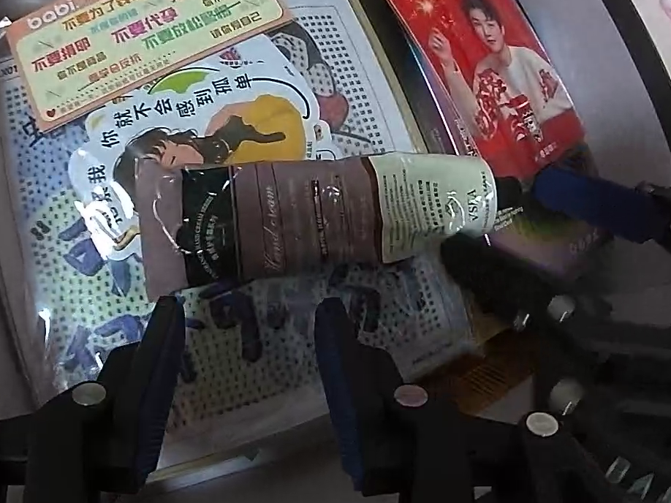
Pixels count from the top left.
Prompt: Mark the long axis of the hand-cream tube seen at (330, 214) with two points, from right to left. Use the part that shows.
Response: (519, 188) and (139, 238)

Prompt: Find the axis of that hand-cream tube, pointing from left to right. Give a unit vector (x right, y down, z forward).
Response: (0.96, -0.14, 0.23)

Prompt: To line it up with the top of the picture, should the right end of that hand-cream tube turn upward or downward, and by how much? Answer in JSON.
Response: {"turn": "down", "degrees": 8}

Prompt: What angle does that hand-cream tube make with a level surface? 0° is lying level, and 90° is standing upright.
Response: 7 degrees

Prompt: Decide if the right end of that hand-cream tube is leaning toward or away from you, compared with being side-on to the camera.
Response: Away

